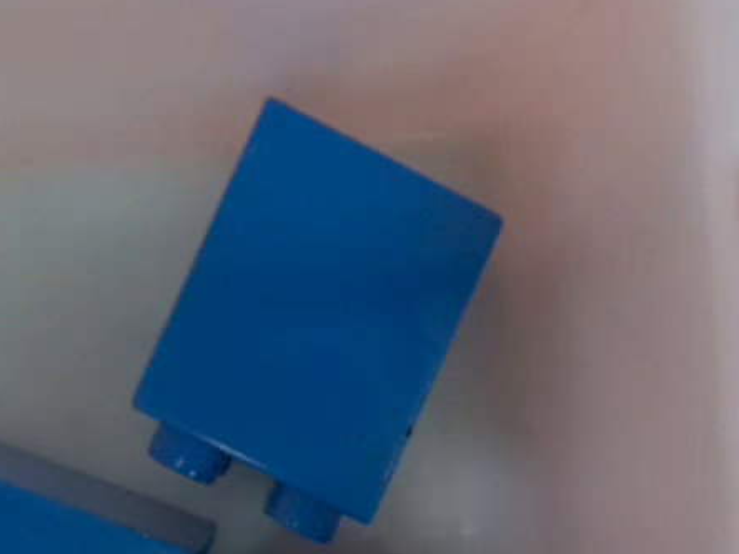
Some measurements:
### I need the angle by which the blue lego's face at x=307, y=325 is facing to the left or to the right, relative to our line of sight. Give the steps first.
Normal (right, down, forward): [0.08, -0.13, -0.99]
Result: Right by 1°.

